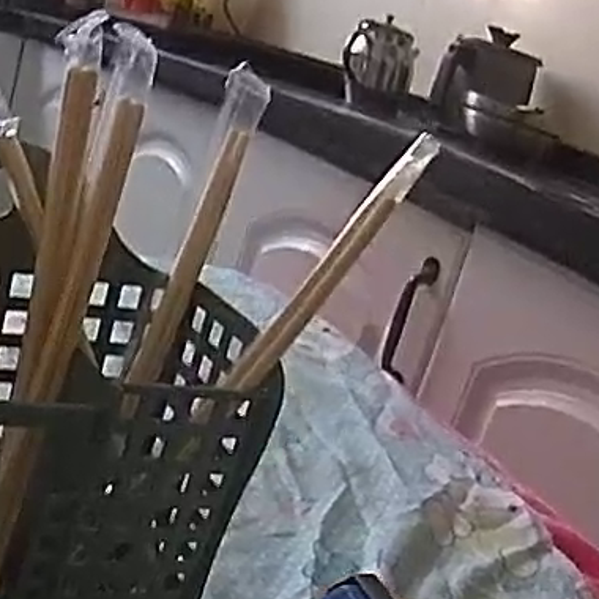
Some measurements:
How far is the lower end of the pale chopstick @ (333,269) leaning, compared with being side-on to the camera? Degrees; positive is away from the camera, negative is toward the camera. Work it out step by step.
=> Ends: lower (229,398); upper (431,136)
Axis, upper to lower (right, down, forward): [-0.63, 0.77, 0.08]
Result: 2
